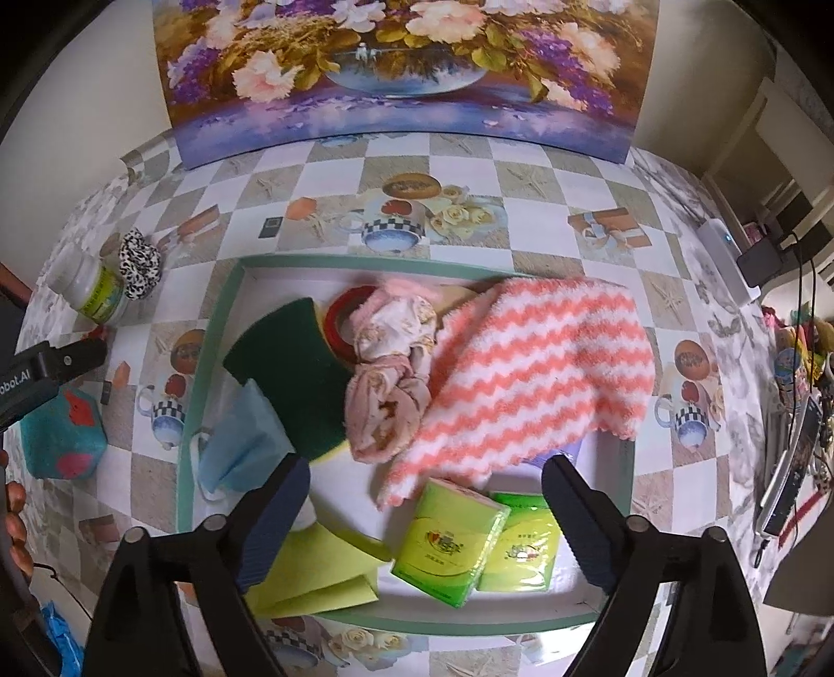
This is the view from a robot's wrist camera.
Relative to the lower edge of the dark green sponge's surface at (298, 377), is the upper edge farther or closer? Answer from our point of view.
Farther.
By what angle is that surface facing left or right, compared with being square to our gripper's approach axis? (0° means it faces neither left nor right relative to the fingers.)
Right by 1 degree.
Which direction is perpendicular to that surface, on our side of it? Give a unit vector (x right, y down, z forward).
x=-0.01, y=-0.37, z=-0.93
